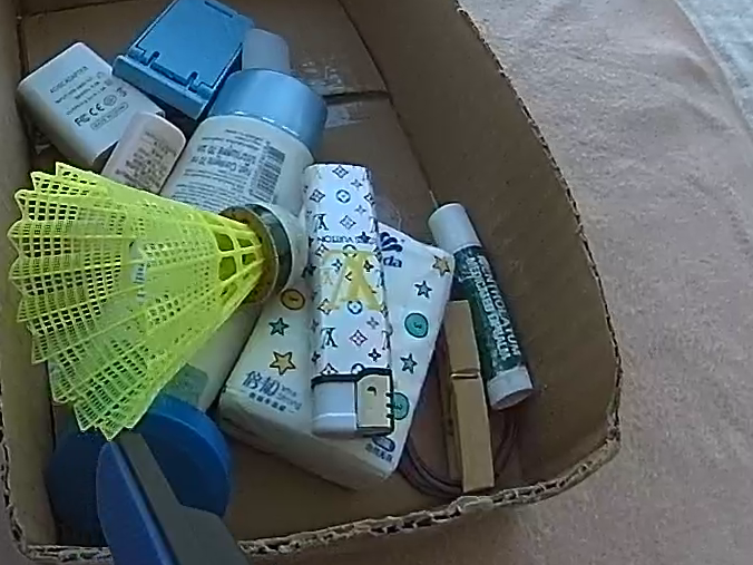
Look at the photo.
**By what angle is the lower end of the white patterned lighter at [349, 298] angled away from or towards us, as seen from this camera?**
27 deg towards.

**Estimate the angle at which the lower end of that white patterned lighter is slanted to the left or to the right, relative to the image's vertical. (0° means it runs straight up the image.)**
4 deg right.

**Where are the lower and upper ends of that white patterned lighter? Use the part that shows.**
[352, 436] and [335, 162]

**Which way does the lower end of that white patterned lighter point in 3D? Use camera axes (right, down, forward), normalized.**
[0.09, 0.89, -0.45]

